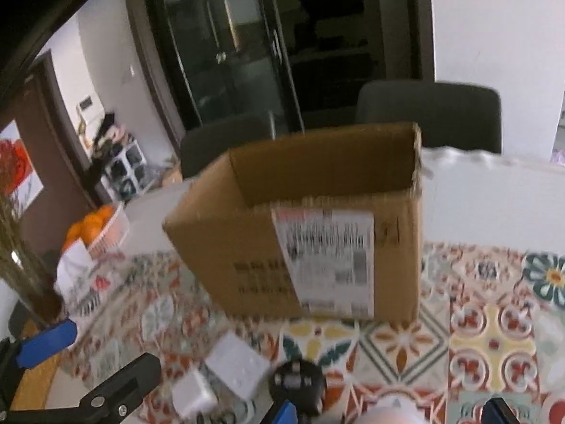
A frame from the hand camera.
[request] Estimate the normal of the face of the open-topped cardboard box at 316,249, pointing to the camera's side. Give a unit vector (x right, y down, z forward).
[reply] [-0.33, 0.61, -0.72]
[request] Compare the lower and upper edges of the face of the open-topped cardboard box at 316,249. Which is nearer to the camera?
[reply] Upper
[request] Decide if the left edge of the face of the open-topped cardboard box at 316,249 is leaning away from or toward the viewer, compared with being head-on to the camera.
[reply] Away
